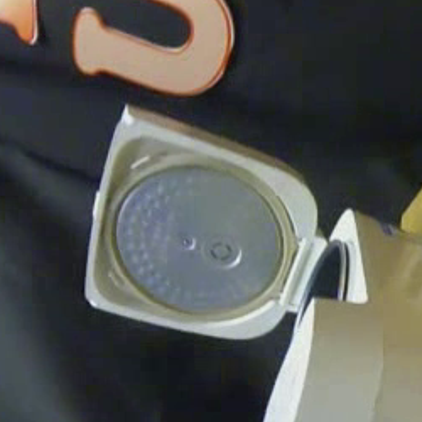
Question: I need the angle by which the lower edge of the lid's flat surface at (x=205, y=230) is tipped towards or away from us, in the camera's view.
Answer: Away by 27°

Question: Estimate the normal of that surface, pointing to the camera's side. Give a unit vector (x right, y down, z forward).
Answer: x=-0.02, y=0.42, z=-0.91

